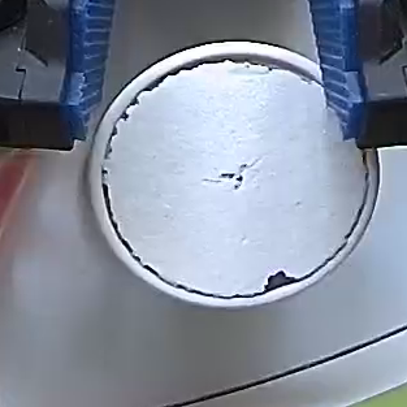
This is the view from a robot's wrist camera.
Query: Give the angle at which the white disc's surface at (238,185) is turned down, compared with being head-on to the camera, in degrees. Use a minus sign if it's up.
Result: 7
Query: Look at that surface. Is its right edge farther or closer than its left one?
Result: farther
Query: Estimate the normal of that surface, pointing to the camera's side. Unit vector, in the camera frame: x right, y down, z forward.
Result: [0.13, 0.15, -0.98]
